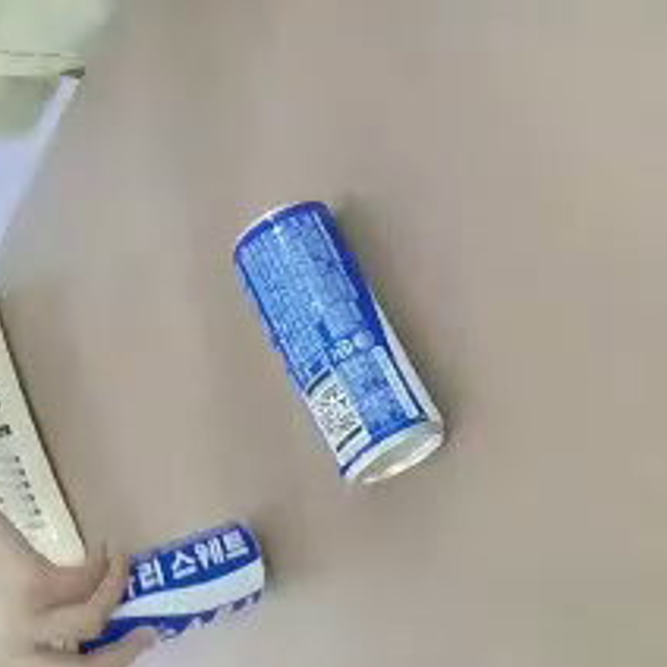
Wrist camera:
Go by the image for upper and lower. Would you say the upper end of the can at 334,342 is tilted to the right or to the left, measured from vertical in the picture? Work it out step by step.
Ends: upper 270,211; lower 400,472
Result: left
